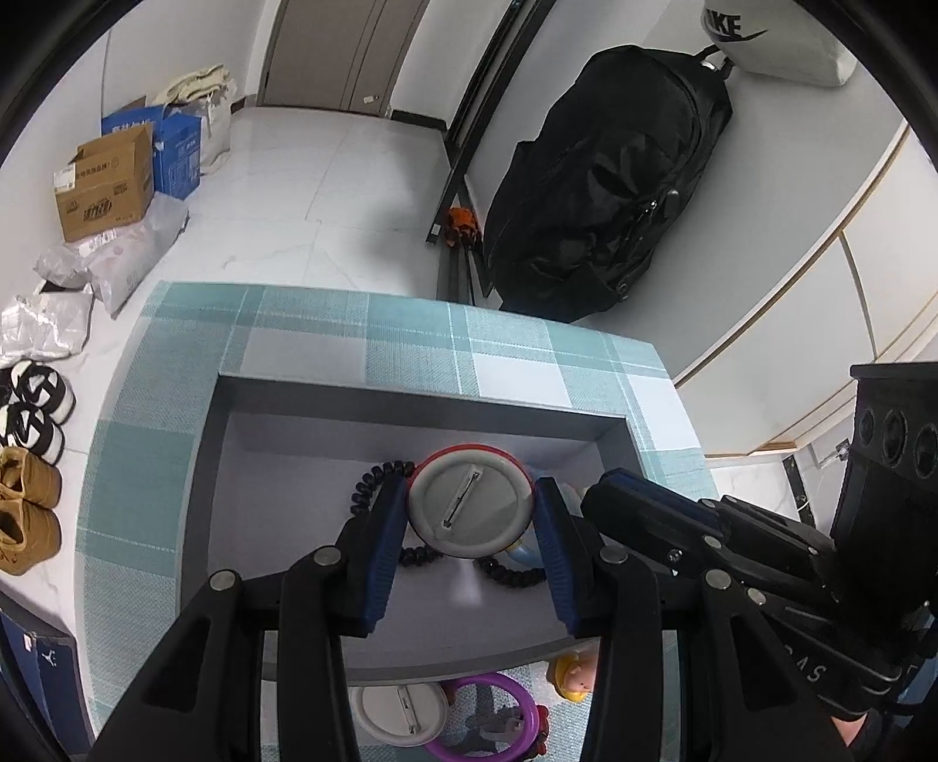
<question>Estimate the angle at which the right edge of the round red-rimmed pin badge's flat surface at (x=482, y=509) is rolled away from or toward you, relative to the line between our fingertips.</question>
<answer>1 deg away</answer>
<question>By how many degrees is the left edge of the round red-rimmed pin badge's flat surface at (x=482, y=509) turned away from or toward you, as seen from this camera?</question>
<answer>4 deg toward</answer>
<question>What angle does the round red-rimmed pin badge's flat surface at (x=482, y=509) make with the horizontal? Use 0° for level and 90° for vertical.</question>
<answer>44 deg</answer>
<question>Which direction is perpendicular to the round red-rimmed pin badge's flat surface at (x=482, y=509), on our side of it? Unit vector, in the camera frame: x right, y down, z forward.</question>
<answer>(0.03, 0.03, -1.00)</answer>
